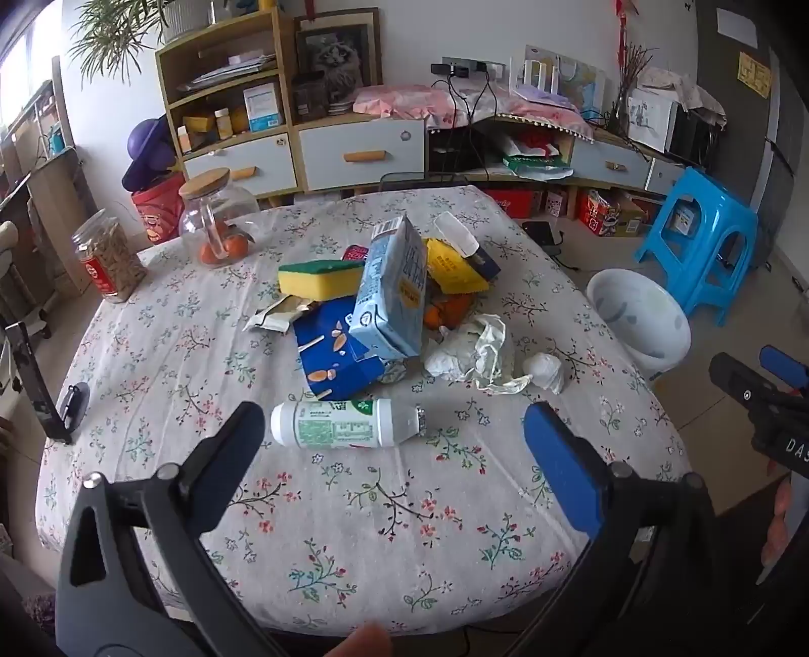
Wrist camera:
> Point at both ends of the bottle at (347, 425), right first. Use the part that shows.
(424, 421) and (270, 424)
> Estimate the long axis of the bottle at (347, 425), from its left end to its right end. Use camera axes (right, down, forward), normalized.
[1.00, -0.05, 0.05]
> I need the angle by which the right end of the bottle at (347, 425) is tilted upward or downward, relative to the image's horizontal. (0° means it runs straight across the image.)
upward by 1 deg
